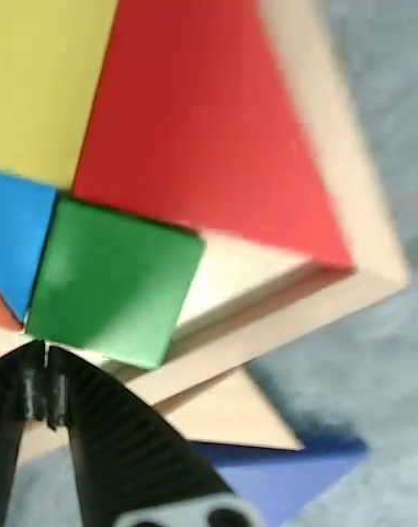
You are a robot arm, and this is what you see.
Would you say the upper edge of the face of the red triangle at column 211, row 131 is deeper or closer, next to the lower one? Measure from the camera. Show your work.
Normal (right, down, forward): (0.24, 0.39, -0.89)
Result: closer
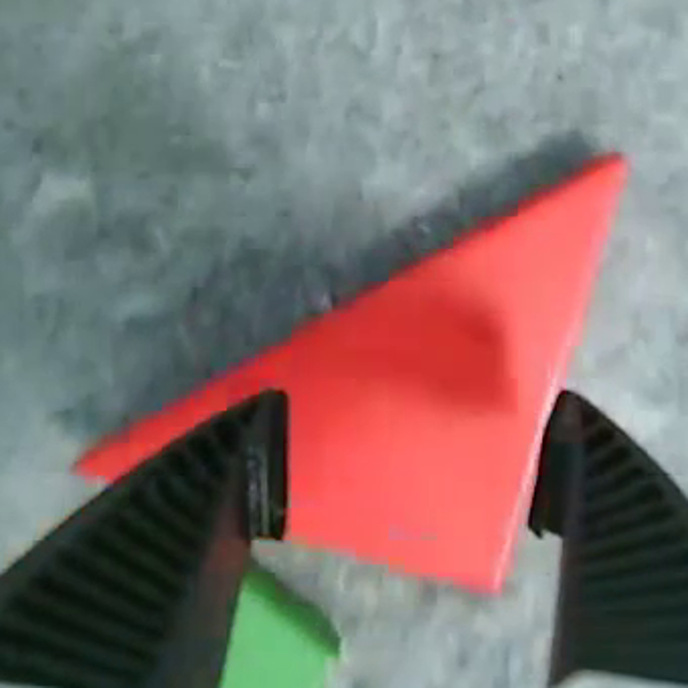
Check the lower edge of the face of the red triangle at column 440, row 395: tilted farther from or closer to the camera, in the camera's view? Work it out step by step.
Normal (right, down, forward): (-0.10, 0.16, -0.98)
Result: farther from the camera
